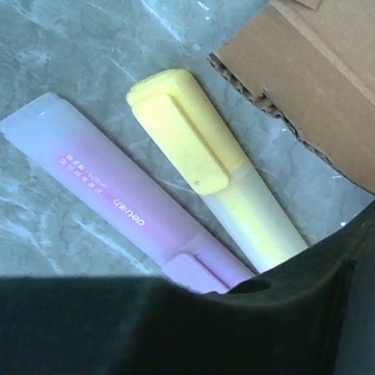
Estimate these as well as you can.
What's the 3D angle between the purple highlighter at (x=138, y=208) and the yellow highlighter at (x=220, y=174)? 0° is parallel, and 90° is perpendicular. 13 degrees
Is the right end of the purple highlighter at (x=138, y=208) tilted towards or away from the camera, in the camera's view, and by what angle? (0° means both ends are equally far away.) away from the camera by 9 degrees
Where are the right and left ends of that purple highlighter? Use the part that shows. (x=235, y=292) and (x=20, y=108)
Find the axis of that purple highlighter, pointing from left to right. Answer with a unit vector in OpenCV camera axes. x=0.67, y=0.72, z=0.17
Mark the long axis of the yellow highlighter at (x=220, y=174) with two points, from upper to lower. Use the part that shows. (x=150, y=77) and (x=285, y=262)
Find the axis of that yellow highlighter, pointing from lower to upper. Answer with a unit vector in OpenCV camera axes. x=-0.54, y=-0.76, z=-0.36
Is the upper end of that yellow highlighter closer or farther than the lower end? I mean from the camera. closer
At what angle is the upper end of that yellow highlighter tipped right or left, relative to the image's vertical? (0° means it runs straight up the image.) left by 36 degrees
